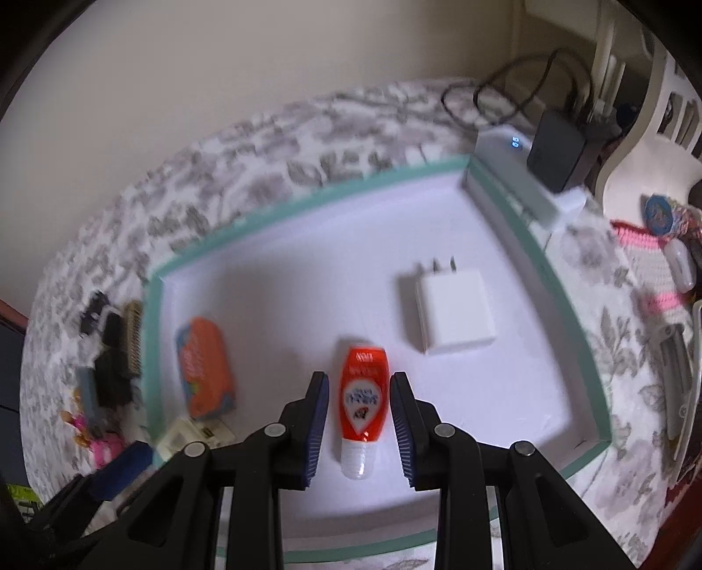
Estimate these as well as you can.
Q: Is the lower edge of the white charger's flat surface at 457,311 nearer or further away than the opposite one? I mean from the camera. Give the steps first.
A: Normal (right, down, forward): x=-0.16, y=-0.43, z=-0.89
Result: Nearer
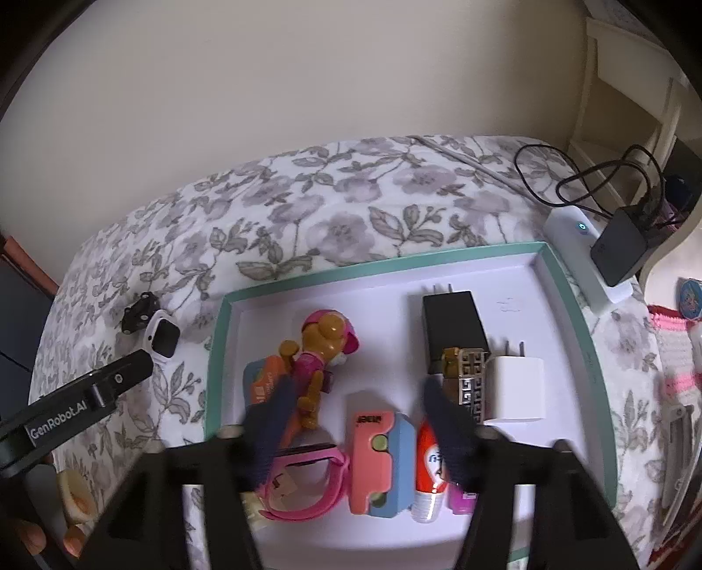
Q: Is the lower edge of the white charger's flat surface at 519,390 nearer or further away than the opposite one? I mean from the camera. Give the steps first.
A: Normal (right, down, forward): x=-0.17, y=-0.53, z=-0.83
Result: Nearer
